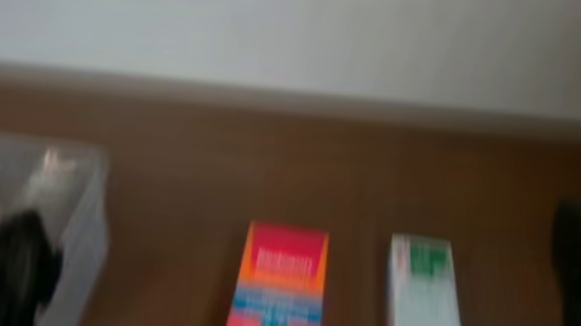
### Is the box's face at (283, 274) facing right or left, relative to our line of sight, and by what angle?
Right by 5 degrees

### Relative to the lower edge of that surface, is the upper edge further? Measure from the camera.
Yes

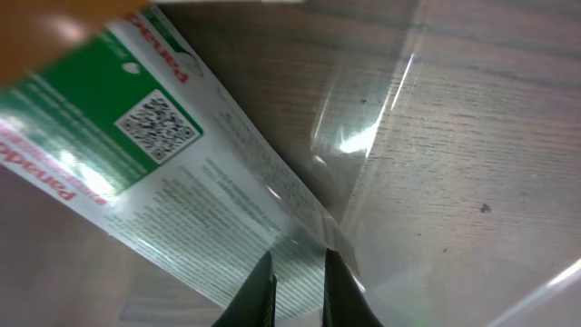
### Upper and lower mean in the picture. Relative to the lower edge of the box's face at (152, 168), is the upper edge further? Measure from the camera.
No

